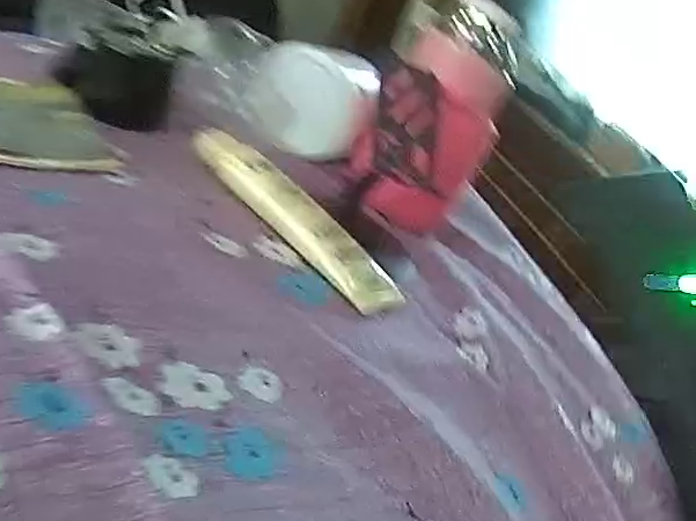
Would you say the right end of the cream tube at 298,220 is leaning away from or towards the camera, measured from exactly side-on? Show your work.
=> Ends: right 392,315; left 197,133
Axis, left to right (right, down, forward): (0.68, 0.67, -0.29)
Result: Towards.
